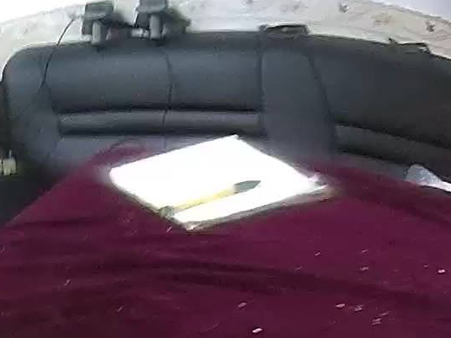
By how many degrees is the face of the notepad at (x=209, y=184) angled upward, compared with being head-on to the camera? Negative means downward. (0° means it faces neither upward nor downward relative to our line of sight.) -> 66
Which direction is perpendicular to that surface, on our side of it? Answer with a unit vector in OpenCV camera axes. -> (-0.04, -0.93, -0.38)
